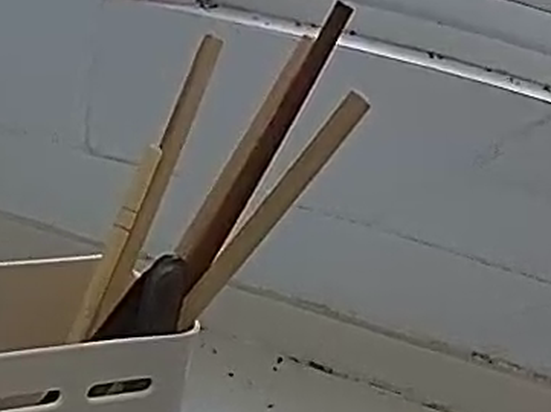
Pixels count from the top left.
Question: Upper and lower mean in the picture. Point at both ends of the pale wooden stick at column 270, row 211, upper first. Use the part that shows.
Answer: column 362, row 96 and column 175, row 325

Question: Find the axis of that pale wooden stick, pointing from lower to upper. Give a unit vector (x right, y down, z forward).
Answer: [0.62, -0.74, -0.26]

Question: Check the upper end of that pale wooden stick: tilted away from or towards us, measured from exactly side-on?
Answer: towards

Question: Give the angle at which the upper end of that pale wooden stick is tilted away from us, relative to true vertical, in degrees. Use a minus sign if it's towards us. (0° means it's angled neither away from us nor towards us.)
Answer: -1

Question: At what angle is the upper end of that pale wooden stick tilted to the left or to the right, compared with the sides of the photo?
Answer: right by 39°

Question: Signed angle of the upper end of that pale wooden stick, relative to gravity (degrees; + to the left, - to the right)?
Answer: -27

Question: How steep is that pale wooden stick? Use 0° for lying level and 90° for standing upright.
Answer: 63°

